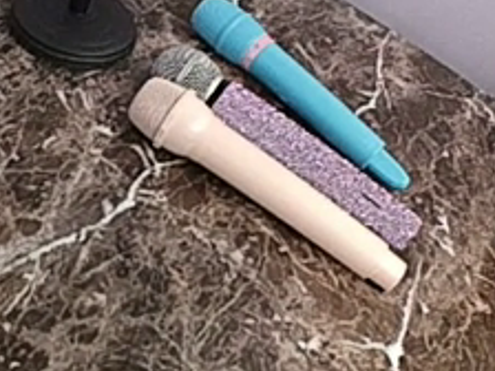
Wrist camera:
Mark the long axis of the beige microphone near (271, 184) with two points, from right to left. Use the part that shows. (400, 281) and (138, 91)
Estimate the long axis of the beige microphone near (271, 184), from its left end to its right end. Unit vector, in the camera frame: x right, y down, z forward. [0.81, 0.58, 0.01]
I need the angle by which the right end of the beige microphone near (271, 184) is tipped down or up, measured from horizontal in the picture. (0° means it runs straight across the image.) down by 36 deg
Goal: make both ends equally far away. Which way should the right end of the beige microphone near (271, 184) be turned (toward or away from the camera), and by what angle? turn it toward the camera by 2 deg
